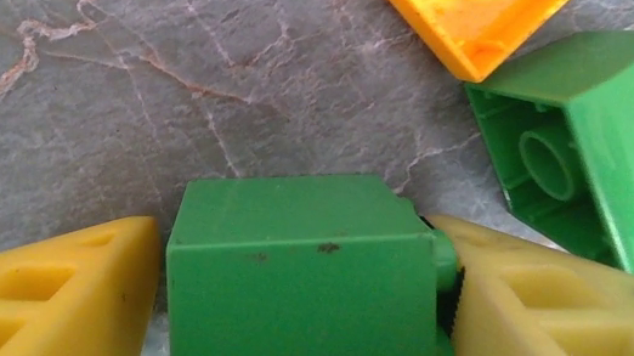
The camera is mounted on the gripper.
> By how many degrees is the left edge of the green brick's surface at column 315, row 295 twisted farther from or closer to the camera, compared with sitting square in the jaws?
Closer by 4 degrees
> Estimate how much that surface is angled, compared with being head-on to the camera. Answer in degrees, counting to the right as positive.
8
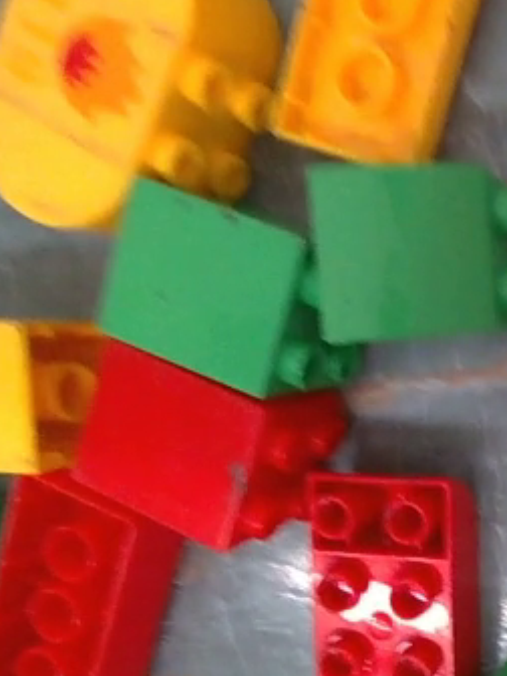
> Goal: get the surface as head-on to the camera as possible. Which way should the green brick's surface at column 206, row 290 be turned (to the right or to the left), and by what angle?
Turn it right by 36 degrees
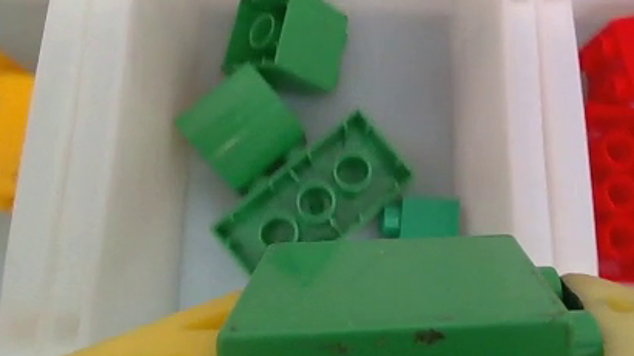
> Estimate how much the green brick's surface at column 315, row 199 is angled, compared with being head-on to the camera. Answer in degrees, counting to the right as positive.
1
